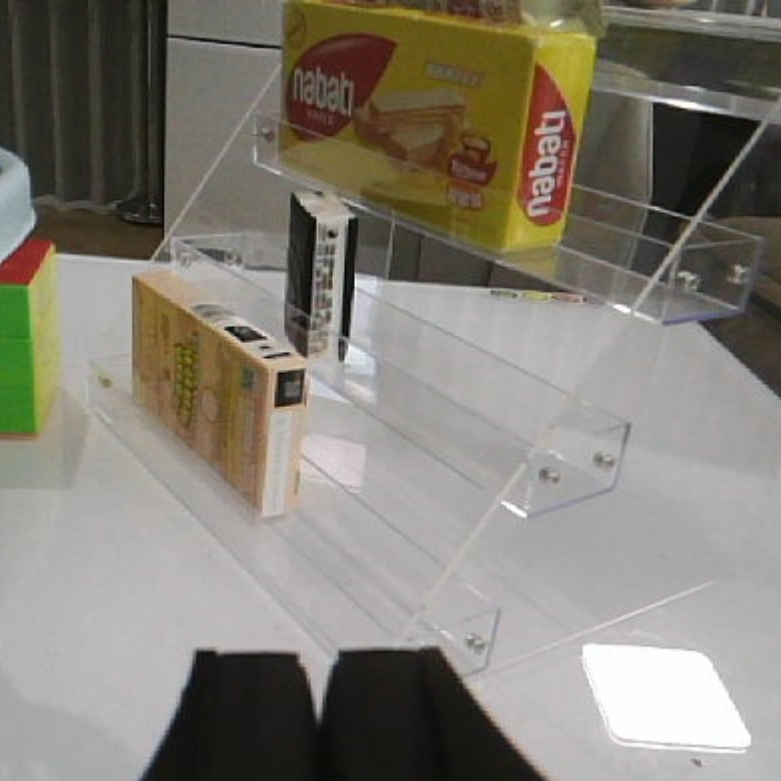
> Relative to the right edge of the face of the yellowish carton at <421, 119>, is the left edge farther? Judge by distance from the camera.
Yep.
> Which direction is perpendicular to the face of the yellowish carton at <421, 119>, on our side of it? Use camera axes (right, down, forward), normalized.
x=-0.78, y=0.18, z=-0.60
